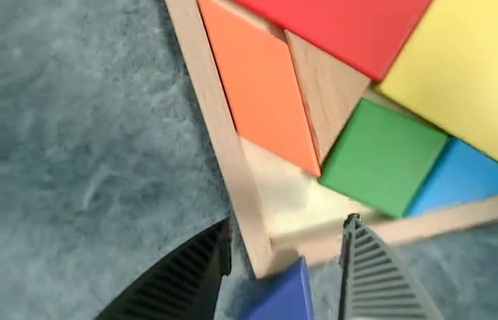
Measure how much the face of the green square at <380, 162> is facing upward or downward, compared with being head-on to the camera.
Downward by 14 degrees.
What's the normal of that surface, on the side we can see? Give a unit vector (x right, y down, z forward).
[-0.03, 0.22, -0.98]
